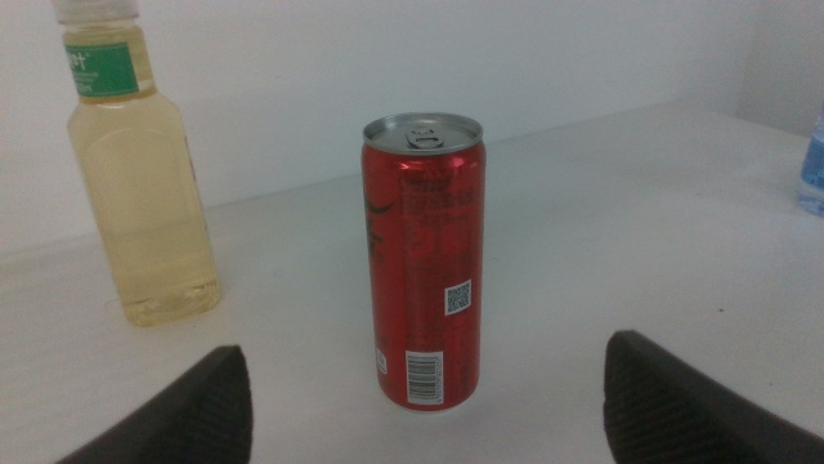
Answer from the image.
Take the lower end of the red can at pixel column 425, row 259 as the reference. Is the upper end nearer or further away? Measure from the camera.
nearer
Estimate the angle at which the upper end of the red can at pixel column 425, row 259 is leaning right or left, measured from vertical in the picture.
2 degrees left
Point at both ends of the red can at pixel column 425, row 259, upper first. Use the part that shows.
column 420, row 113 and column 429, row 410
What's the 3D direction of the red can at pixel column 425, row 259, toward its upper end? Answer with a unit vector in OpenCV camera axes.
(-0.04, -0.86, -0.51)
